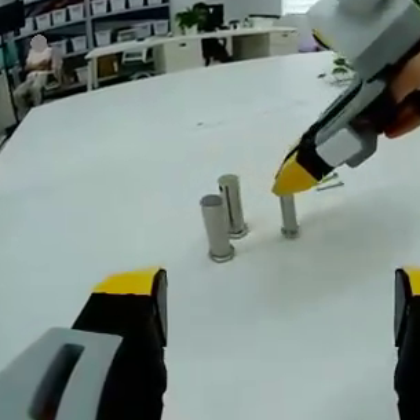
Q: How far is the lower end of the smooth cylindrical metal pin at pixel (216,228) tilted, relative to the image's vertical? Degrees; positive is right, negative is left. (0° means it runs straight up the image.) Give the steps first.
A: Ends: lower (222,262); upper (212,194)
Result: 9
